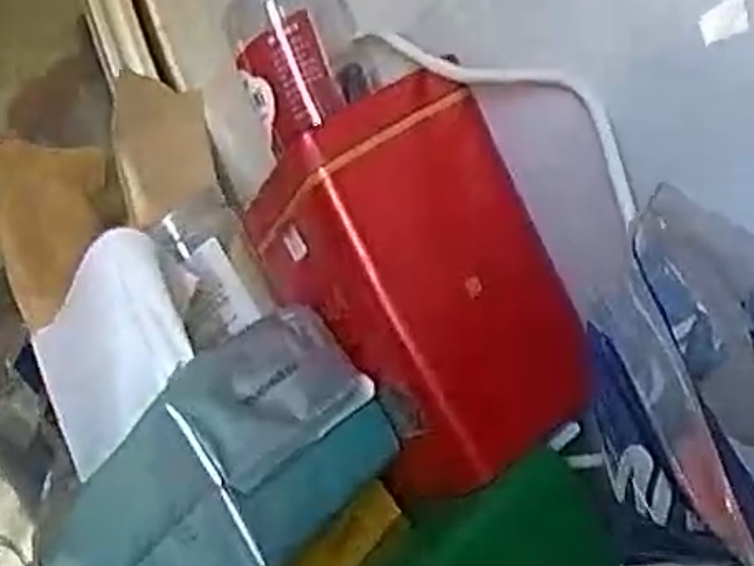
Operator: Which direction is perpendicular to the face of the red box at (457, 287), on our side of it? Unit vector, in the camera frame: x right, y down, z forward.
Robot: [0.25, -0.18, -0.95]
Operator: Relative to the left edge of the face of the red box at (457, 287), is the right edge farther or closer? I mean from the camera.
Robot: farther
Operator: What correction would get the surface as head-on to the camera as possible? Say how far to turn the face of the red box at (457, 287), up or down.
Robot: turn it down by 10°
